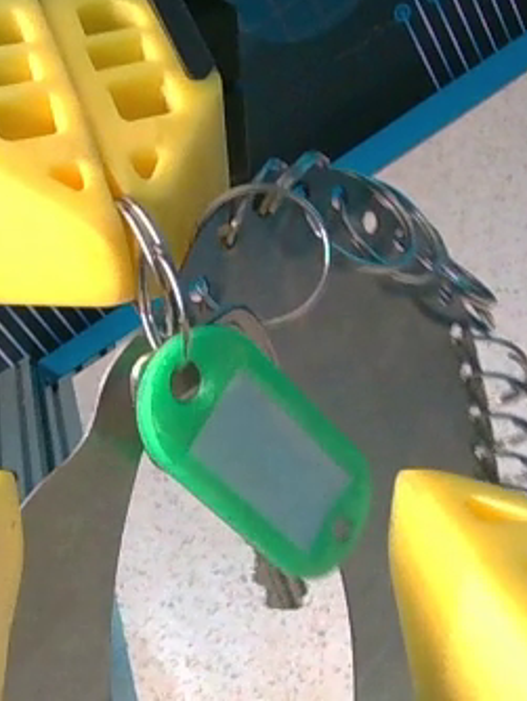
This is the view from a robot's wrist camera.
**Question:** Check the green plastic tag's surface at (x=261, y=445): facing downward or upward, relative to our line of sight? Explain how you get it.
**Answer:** Normal (right, down, forward): [0.53, 0.15, -0.84]
Result: Down

